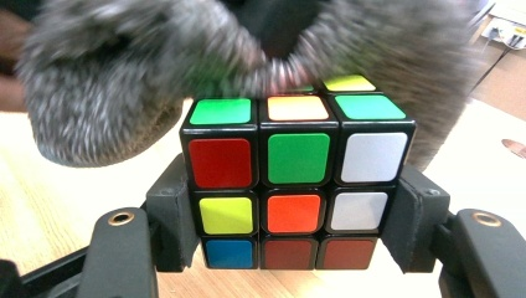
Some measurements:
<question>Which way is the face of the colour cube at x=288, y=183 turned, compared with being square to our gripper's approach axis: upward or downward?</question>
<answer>Down.</answer>
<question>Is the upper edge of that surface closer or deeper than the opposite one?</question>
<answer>Closer.</answer>
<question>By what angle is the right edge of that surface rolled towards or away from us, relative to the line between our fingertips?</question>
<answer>Away by 1°.</answer>
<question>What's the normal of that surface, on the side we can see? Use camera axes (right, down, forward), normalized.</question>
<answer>x=0.03, y=0.51, z=-0.86</answer>
